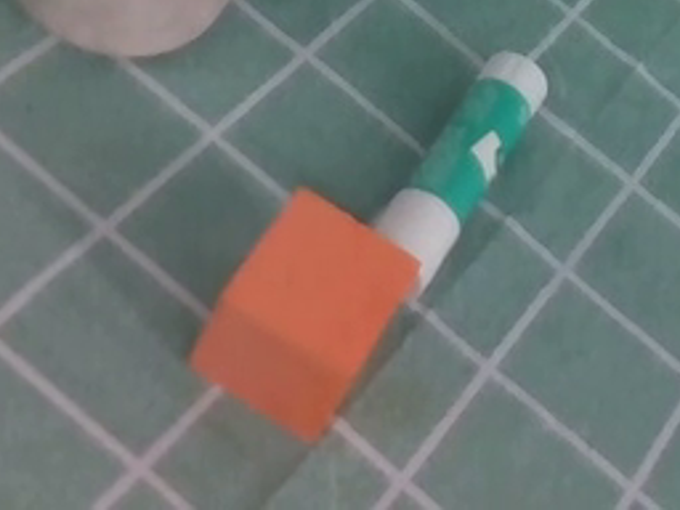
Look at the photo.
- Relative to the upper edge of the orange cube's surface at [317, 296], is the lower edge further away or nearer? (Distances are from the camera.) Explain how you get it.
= Normal (right, down, forward): x=0.34, y=-0.36, z=-0.87
Result: Nearer.
